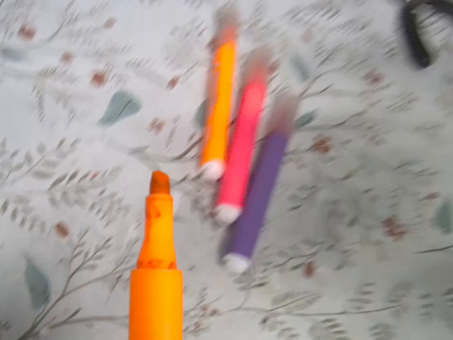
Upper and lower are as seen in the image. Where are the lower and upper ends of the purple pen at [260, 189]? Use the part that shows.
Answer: [234, 273] and [290, 93]
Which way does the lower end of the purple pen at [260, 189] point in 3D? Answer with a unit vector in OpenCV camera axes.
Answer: x=-0.27, y=0.73, z=-0.63
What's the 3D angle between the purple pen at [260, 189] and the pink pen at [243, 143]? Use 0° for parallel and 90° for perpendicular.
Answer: 7°
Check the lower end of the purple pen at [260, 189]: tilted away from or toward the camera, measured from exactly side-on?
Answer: toward
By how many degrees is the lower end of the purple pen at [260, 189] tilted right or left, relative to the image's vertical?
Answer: 17° left
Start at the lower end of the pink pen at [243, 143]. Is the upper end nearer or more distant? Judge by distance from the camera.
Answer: more distant
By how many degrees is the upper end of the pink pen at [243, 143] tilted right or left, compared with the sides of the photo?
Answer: 12° right
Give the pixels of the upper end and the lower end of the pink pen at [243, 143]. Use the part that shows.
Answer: [263, 47] and [226, 224]
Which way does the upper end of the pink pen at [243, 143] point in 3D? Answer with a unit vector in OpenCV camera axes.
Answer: x=0.17, y=-0.78, z=0.60
